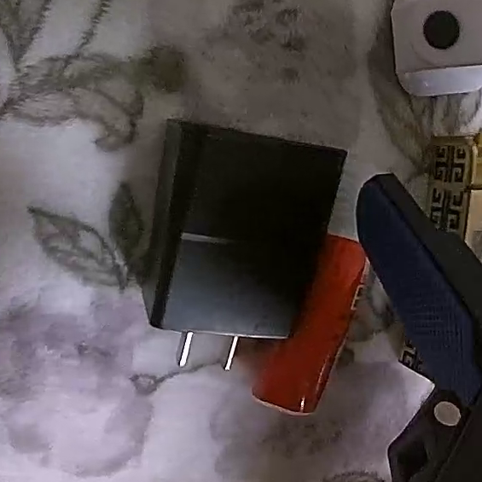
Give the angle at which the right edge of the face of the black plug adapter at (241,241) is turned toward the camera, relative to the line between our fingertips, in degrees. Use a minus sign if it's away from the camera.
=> -5
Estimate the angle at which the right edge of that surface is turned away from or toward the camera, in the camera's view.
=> Away from the camera by 16°.
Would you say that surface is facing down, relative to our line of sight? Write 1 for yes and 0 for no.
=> 1
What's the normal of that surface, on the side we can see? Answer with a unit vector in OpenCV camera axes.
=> (0.26, 0.36, -0.90)
